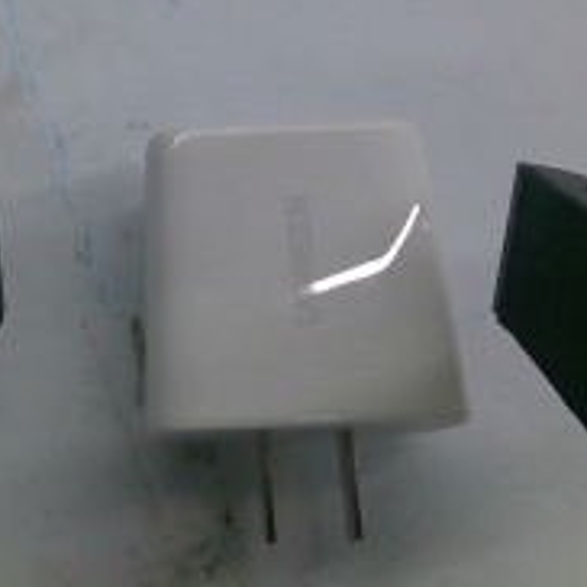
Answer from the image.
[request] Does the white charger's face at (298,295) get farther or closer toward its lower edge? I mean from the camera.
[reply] closer
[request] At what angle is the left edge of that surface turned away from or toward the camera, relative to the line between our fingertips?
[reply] 2 degrees away
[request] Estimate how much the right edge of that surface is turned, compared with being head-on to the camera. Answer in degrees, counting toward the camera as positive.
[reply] -7
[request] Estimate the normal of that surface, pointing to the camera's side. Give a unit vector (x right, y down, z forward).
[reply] x=0.11, y=-0.29, z=-0.95
